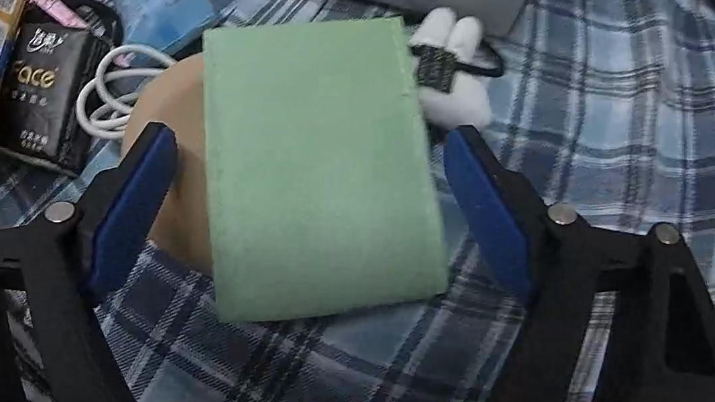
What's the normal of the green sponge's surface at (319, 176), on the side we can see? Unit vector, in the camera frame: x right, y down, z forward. (0.12, -0.10, -0.99)
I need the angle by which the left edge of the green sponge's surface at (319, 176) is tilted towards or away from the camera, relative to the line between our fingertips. 0 deg
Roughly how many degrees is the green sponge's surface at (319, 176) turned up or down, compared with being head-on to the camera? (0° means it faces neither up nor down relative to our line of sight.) Up by 9 deg
